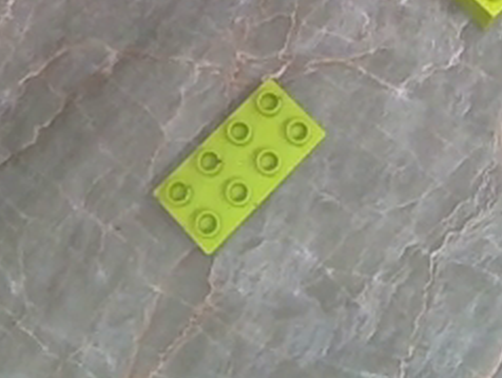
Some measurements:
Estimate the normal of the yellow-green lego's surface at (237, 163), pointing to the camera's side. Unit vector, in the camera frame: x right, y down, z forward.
[-0.05, -0.11, -0.99]
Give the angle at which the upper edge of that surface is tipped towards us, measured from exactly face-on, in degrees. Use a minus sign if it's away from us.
-8
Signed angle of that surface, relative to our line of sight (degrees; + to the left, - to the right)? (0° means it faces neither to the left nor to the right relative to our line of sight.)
4
